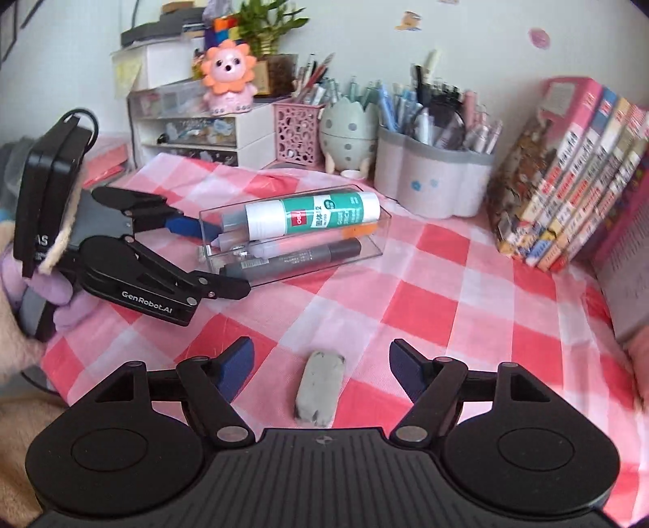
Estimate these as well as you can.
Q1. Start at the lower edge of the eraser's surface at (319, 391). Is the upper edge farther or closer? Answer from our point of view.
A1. Farther.

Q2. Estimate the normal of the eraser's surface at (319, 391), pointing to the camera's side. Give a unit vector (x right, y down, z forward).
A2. (0.03, -0.77, -0.64)

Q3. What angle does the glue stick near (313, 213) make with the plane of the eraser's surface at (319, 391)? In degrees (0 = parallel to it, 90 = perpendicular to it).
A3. 1°.

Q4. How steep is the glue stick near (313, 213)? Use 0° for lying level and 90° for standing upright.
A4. 0°.

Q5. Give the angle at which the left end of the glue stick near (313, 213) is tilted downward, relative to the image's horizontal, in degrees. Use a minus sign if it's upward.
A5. 8

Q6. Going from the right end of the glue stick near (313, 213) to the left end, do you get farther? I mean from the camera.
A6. No.

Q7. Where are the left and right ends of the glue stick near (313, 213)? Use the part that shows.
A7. (247, 223) and (379, 205)

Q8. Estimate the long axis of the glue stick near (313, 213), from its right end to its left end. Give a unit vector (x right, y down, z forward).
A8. (-0.95, 0.17, -0.26)

